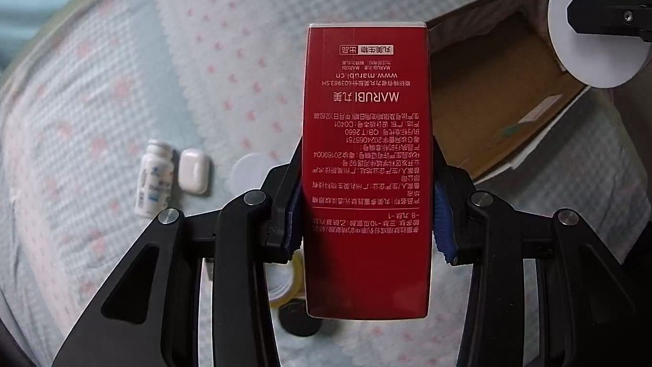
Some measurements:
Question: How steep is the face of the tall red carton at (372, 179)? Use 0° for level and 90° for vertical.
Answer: 9 degrees

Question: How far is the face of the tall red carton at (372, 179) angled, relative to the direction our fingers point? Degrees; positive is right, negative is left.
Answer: -1

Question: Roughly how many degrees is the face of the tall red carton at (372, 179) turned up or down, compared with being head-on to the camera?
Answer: down by 5 degrees

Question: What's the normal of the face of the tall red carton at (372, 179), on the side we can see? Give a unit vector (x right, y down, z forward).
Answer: (-0.15, 0.11, -0.98)

